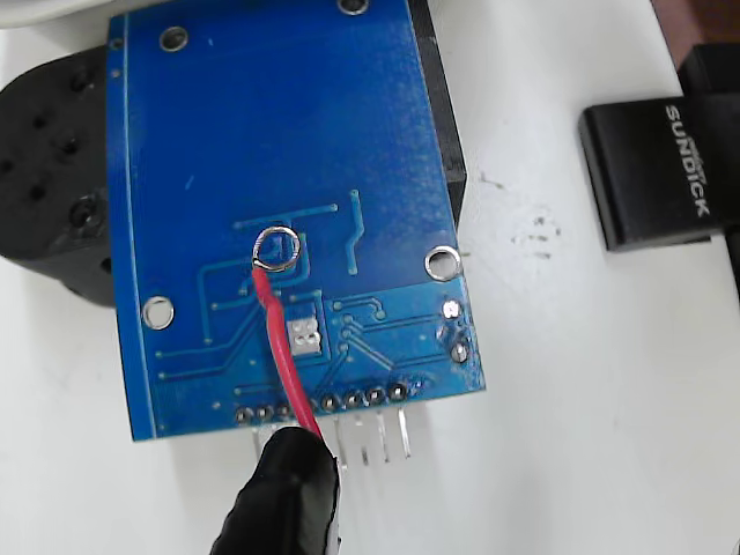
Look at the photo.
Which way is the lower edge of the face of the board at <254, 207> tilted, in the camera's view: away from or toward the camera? toward
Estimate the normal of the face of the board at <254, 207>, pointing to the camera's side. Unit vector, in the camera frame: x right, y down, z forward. [-0.05, -0.26, -0.96]
